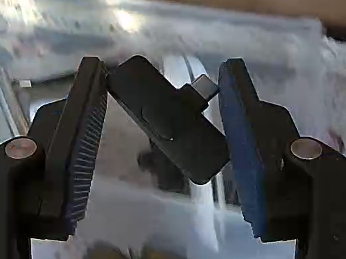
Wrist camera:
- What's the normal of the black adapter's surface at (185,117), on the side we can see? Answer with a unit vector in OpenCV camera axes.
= [-0.01, -0.19, -0.98]
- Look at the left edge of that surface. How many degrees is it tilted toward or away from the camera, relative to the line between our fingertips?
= 2 deg away
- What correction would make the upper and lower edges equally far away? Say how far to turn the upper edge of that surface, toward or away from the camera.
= turn it 12 deg toward the camera
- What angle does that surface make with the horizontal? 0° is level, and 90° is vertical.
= 27 deg
